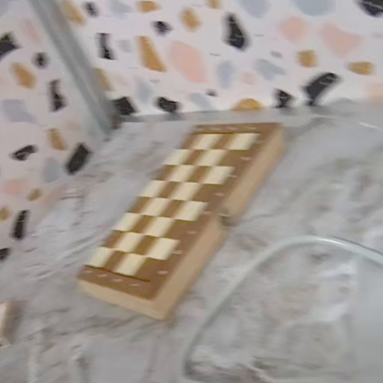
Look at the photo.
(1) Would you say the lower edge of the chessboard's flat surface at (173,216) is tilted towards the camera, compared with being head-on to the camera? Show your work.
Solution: Normal (right, down, forward): [-0.39, -0.75, -0.53]
Result: Yes.
